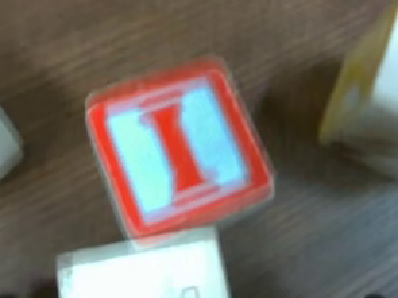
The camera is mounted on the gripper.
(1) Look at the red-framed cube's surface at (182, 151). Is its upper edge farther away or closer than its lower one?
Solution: farther away
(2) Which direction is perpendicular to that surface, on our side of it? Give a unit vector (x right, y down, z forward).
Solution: x=0.14, y=-0.30, z=-0.94
